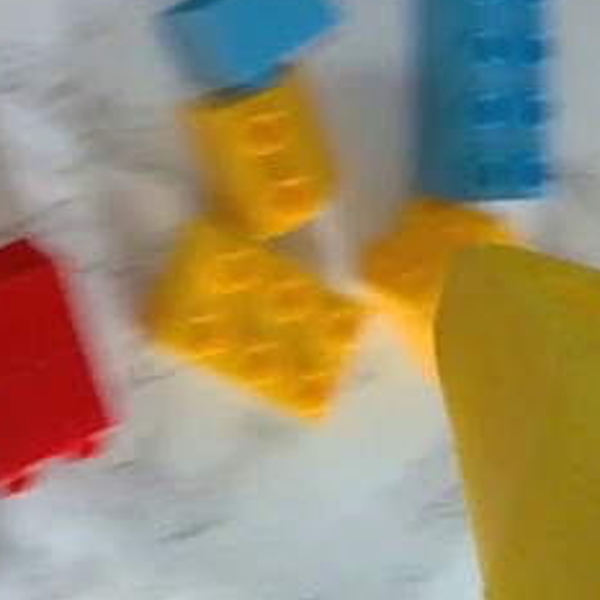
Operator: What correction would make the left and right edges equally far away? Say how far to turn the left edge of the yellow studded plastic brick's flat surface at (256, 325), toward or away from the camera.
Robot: Turn it away from the camera by 23°
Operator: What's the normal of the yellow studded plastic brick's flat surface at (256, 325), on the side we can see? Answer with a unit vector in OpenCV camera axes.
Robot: [0.42, 0.20, -0.89]
